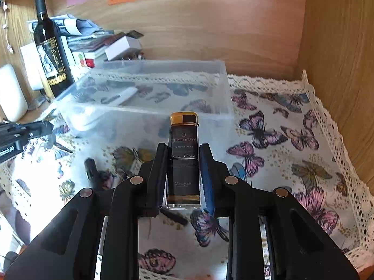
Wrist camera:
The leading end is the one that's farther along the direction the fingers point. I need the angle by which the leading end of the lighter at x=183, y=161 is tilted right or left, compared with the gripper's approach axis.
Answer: 0 degrees
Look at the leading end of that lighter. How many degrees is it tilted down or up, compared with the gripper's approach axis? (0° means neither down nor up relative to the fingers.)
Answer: up by 37 degrees
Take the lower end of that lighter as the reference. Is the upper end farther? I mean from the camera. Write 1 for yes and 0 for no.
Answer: 1
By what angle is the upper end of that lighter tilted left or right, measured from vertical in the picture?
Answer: 0 degrees
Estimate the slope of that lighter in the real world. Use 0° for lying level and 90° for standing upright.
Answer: 15 degrees
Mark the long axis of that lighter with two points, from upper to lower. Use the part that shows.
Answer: x=183, y=111 and x=184, y=209
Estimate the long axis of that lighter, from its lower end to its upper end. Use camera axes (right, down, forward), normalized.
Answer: x=-0.02, y=-0.88, z=0.47
